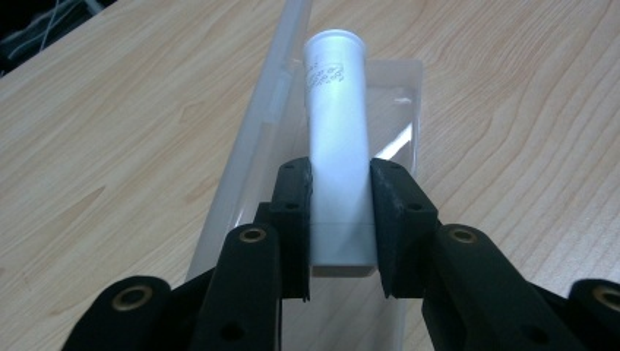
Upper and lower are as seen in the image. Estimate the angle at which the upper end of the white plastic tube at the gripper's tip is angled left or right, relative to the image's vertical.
Left by 3 degrees
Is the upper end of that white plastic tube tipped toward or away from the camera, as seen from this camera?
Away from the camera
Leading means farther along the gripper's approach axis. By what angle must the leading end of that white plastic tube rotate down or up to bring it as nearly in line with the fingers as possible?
Turn it down by 52 degrees
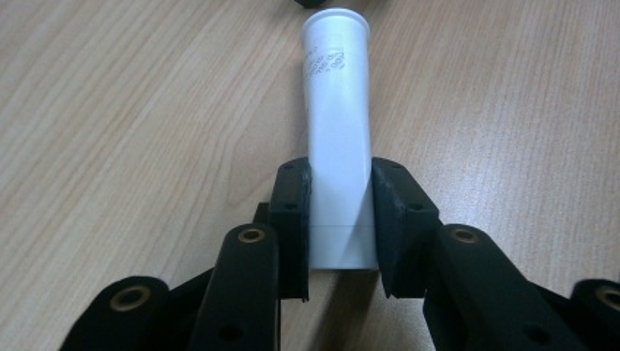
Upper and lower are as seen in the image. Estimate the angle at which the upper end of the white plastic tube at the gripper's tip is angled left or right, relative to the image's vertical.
Left by 2 degrees
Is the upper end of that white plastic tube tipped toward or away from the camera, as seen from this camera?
Away from the camera
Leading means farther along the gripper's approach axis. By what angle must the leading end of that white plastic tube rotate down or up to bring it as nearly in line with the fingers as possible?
Turn it down by 61 degrees
